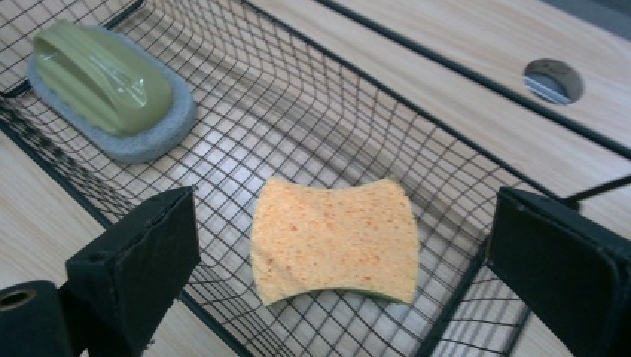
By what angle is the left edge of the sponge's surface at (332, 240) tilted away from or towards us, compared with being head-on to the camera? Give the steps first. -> Normal (right, down, forward): (0.01, -0.39, -0.92)
Result: 4° towards us
